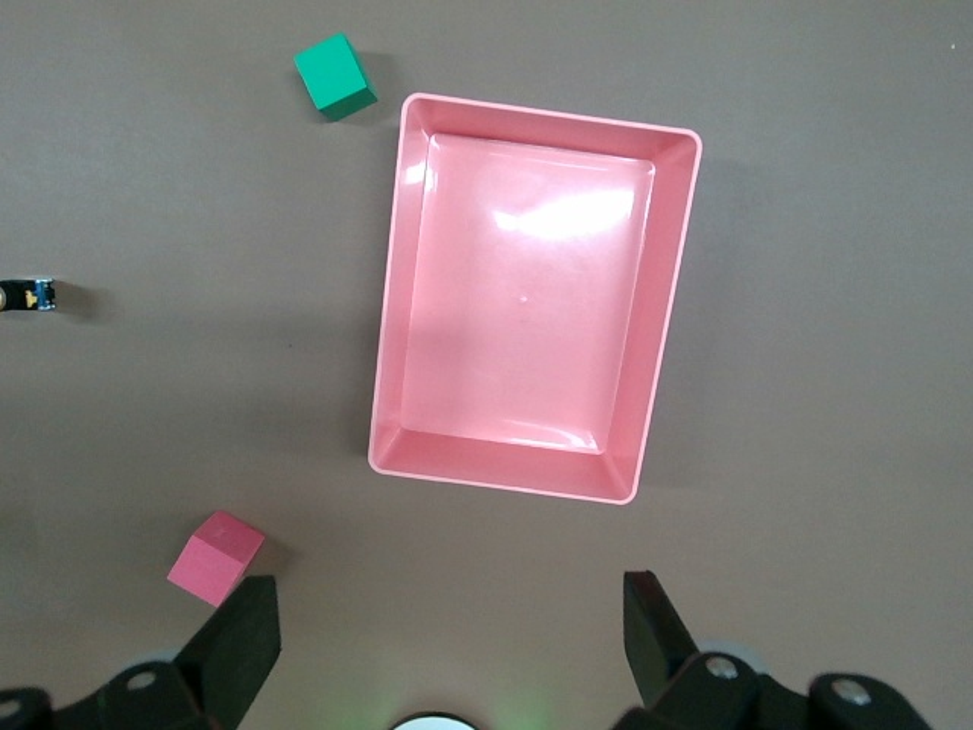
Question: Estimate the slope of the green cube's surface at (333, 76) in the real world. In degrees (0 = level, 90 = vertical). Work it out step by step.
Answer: Normal (right, down, forward): (-0.01, 0.24, -0.97)
Up: (-0.03, 0.20, -0.98)
Result: 2 degrees

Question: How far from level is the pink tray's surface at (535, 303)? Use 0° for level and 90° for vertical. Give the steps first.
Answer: Normal (right, down, forward): (-0.03, 0.20, -0.98)
Up: (-0.03, 0.20, -0.98)
Result: 0 degrees

